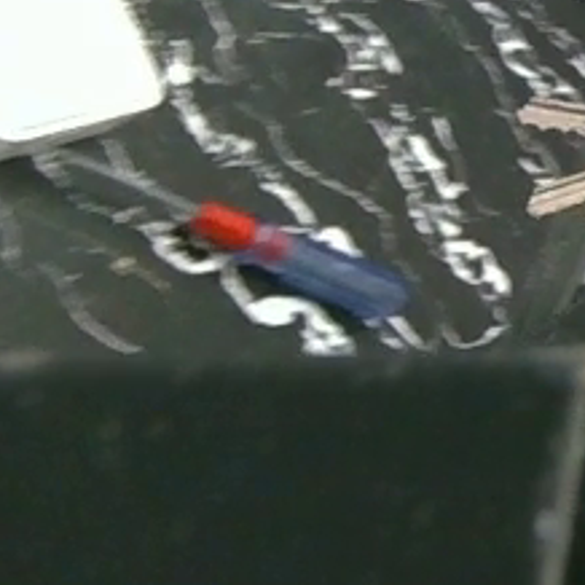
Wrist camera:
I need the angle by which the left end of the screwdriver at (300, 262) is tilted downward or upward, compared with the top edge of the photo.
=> 23 degrees up
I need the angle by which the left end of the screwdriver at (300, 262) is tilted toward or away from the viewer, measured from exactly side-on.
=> 33 degrees toward
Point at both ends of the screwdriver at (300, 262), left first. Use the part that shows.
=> (191, 216) and (404, 306)
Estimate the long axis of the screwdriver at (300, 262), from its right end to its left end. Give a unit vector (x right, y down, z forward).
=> (-0.77, -0.35, -0.54)
